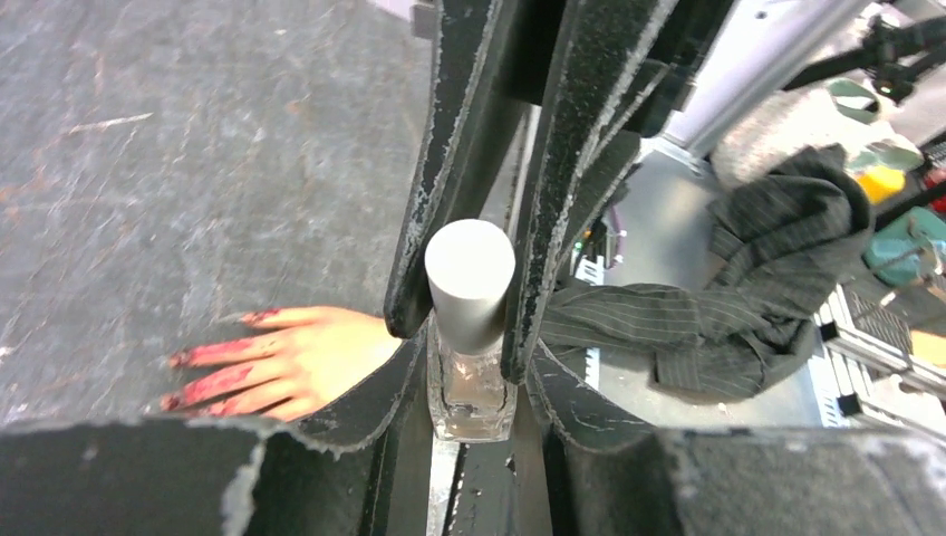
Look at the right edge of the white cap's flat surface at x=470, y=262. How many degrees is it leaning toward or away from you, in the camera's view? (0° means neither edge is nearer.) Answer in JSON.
{"direction": "toward", "degrees": 4}
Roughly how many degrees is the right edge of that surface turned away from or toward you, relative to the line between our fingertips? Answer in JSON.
{"direction": "toward", "degrees": 3}
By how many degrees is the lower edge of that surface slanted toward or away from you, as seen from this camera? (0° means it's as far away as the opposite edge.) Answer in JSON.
{"direction": "toward", "degrees": 11}
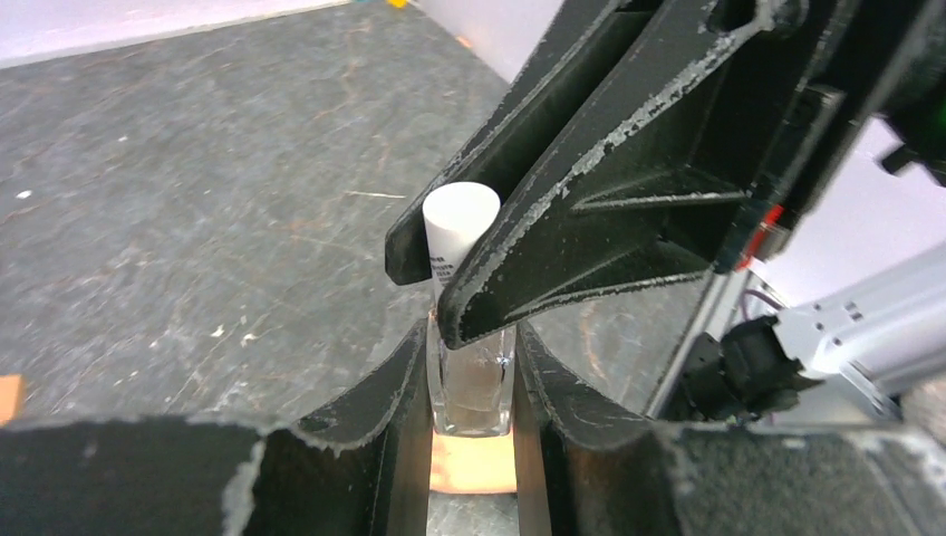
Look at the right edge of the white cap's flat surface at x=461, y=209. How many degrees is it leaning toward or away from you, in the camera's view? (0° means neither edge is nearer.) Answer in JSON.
{"direction": "toward", "degrees": 1}
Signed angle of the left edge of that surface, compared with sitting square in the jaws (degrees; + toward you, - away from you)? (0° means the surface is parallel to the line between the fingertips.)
1
